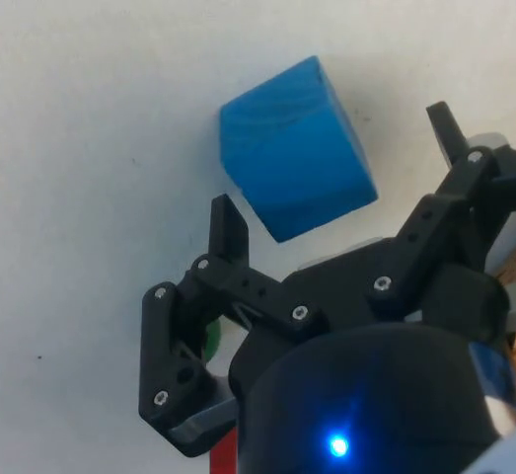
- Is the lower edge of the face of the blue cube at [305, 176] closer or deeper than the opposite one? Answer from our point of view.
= Deeper.
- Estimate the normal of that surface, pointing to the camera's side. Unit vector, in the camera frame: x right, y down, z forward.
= [0.01, 0.59, -0.81]
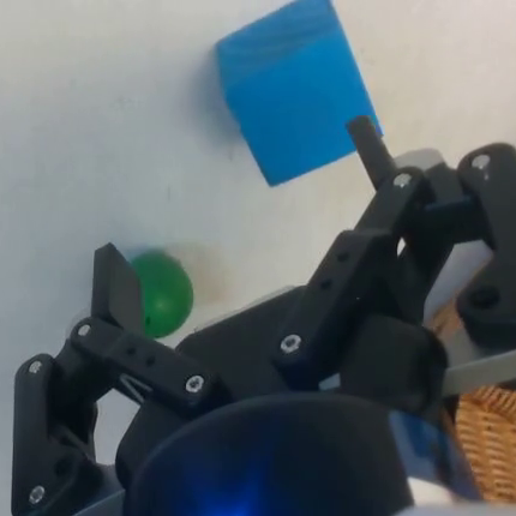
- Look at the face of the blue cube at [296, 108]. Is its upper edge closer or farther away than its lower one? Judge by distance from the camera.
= Closer.
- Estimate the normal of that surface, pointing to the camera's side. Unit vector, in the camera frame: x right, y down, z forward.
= [0.02, 0.58, -0.81]
